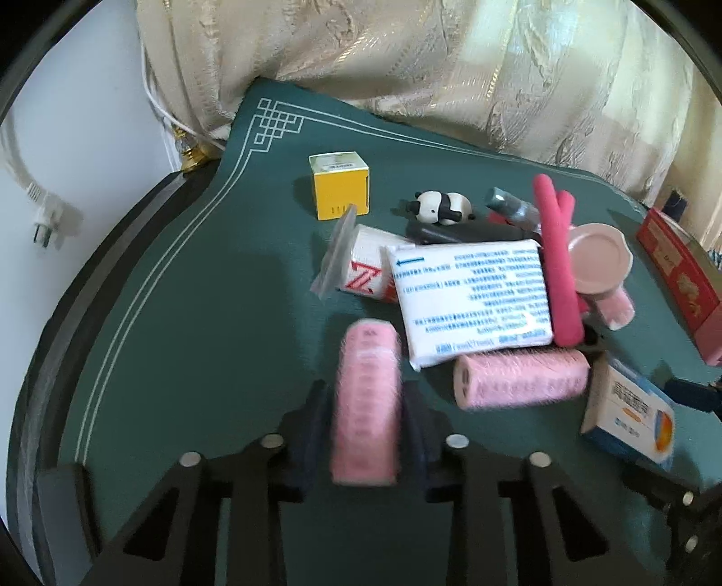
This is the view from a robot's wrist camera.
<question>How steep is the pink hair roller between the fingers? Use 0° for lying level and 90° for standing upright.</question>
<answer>1 degree</answer>
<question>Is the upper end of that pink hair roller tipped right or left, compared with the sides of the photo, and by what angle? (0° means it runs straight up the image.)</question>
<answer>3 degrees right</answer>
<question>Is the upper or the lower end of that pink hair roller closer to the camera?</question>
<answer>lower</answer>
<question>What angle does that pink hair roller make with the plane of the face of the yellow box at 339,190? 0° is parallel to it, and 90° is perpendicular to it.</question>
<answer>72 degrees</answer>
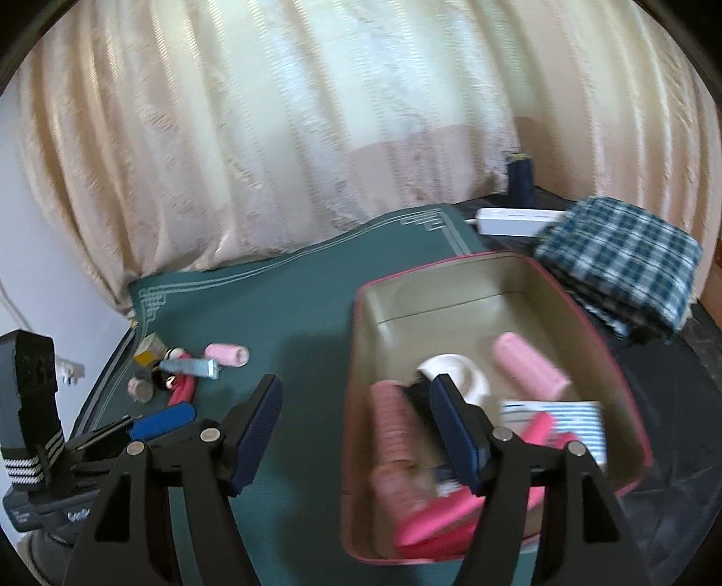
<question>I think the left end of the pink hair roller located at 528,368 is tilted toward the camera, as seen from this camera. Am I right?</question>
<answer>no</answer>
